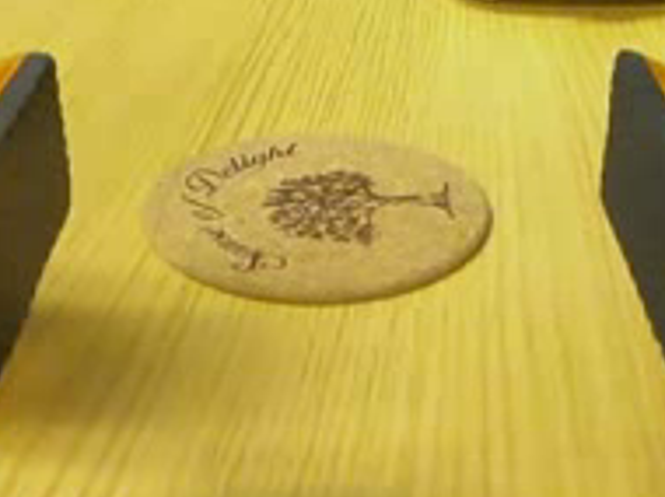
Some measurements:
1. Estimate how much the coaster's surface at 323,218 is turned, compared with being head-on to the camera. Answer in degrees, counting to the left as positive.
2
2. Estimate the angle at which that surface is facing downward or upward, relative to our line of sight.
Up by 52°
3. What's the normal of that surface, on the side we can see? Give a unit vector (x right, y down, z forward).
x=-0.02, y=-0.77, z=-0.64
